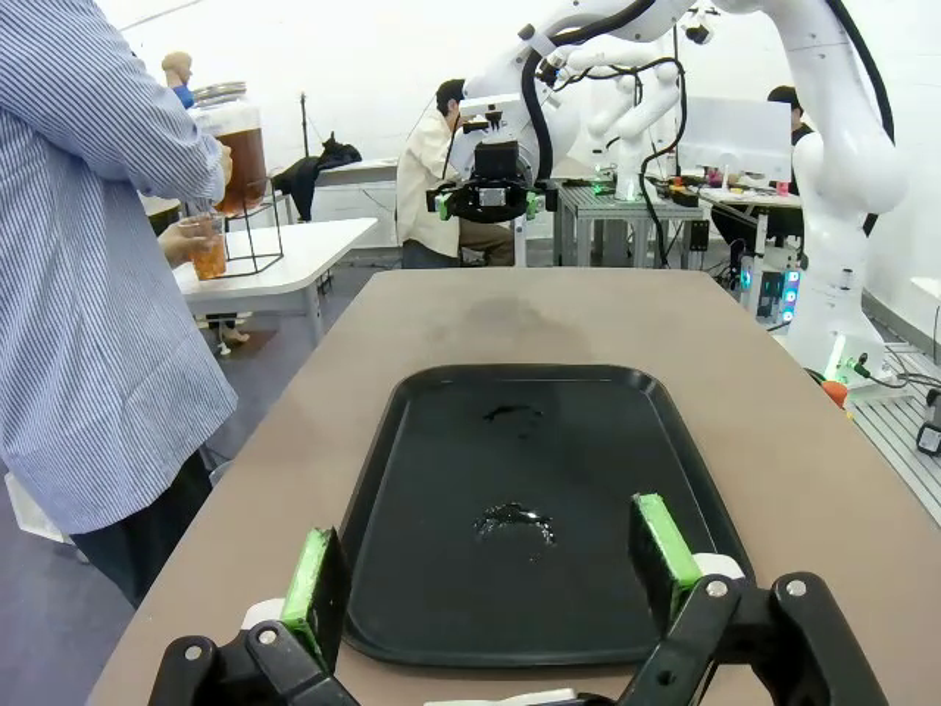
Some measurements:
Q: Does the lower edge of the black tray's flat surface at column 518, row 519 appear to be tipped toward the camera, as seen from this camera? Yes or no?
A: yes
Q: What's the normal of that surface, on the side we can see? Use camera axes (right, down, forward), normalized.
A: [-0.02, -0.90, -0.44]
